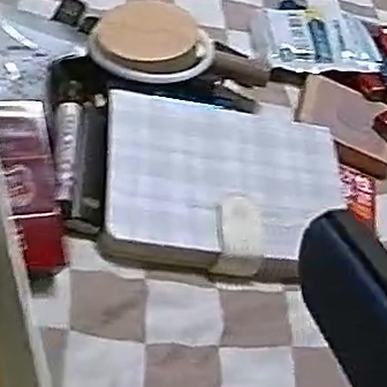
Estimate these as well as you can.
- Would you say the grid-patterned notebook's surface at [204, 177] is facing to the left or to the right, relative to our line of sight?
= To the right
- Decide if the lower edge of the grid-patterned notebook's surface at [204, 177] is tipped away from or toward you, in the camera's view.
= Toward me
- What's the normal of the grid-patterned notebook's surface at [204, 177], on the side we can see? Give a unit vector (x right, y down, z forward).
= x=0.32, y=-0.54, z=-0.77
